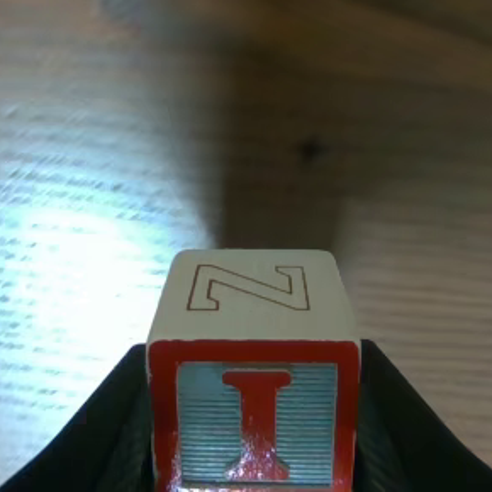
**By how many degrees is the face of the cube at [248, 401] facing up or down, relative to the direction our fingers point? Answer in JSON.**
{"direction": "up", "degrees": 7}

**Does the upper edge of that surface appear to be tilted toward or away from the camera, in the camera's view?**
toward

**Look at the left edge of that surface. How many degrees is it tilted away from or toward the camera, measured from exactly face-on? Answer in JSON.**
{"direction": "away", "degrees": 1}

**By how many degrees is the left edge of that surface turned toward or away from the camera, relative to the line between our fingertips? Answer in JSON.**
{"direction": "away", "degrees": 1}

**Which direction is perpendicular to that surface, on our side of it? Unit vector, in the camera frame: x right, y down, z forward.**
[-0.02, 0.40, -0.92]

